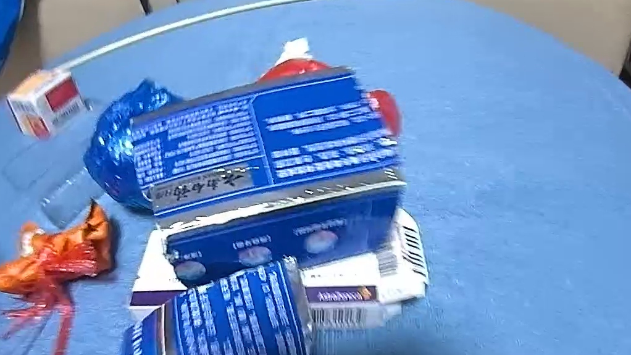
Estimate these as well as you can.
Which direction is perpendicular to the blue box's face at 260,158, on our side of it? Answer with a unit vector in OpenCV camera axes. x=0.05, y=-0.52, z=-0.85
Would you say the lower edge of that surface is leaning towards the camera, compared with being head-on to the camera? Yes.
